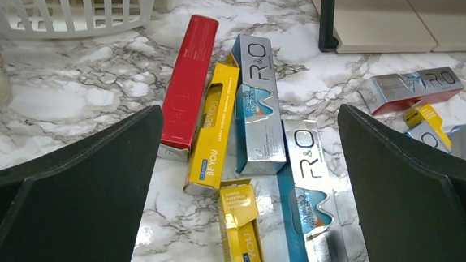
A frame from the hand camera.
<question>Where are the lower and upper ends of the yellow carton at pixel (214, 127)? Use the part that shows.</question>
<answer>(200, 195) and (227, 64)</answer>
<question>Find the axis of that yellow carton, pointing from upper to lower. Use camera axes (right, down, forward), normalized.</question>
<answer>(-0.14, 0.87, -0.47)</answer>
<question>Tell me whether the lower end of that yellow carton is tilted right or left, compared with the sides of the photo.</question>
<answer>Left.</answer>
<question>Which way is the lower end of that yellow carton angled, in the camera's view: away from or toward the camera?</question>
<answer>Toward.</answer>
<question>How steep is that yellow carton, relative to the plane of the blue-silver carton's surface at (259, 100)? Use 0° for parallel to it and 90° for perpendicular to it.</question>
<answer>2°.</answer>
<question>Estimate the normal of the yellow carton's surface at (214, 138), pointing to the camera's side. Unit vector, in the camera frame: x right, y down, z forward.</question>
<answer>(0.23, -0.39, -0.89)</answer>
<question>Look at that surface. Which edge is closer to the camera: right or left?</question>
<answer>Left.</answer>
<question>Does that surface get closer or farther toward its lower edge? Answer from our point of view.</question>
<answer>Closer.</answer>
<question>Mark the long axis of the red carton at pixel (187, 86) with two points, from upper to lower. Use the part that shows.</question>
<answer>(203, 16) and (171, 159)</answer>
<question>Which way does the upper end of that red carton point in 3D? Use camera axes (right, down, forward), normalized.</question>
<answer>(0.10, -0.90, 0.42)</answer>
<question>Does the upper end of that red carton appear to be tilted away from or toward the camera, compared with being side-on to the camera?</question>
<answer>Away.</answer>
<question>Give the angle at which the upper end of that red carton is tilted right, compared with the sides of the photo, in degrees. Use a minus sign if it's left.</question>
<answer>13</answer>
